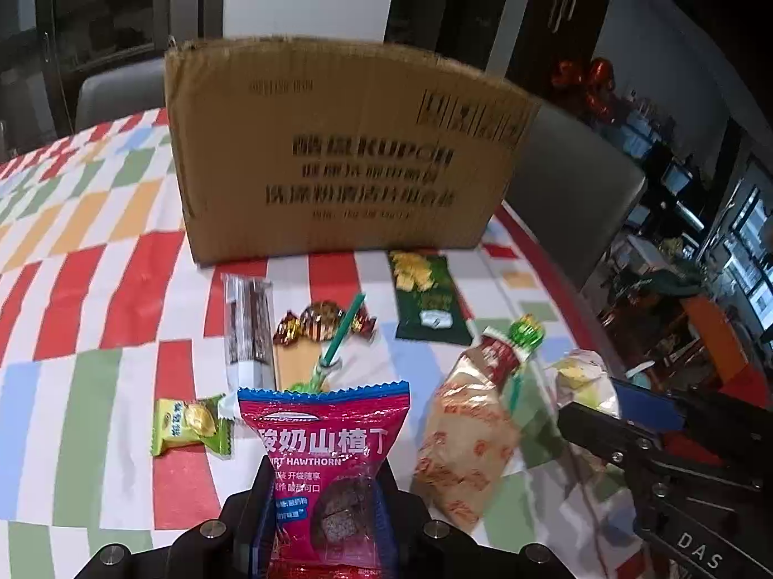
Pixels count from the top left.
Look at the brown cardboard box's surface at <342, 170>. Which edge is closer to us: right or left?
Left.
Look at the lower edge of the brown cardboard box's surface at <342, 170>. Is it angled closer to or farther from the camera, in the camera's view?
Farther.
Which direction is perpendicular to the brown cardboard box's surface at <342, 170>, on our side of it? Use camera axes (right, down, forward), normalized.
(0.31, 0.73, -0.60)
